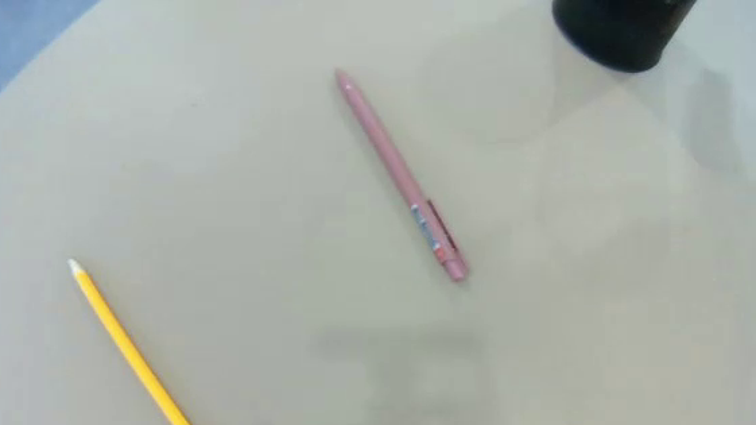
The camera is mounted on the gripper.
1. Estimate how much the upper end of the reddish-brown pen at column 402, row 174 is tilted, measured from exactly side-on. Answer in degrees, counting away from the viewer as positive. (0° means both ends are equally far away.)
22
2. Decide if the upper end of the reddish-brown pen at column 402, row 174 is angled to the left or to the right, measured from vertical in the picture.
left
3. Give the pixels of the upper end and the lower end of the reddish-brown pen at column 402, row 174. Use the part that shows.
column 337, row 70 and column 461, row 281
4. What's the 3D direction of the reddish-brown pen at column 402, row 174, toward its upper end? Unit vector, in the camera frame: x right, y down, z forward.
x=-0.45, y=-0.83, z=0.32
